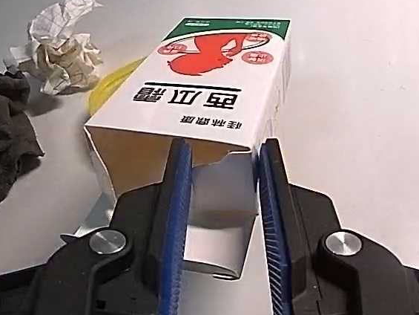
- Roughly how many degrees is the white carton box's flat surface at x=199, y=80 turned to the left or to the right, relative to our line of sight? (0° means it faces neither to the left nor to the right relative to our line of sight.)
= 6° to the left.
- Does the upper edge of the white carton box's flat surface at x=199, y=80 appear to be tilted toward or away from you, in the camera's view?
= Away from me.
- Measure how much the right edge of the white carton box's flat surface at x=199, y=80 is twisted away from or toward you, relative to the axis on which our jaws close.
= 2° toward me.
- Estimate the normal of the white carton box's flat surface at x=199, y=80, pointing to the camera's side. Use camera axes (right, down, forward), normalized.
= x=-0.04, y=-0.79, z=-0.61
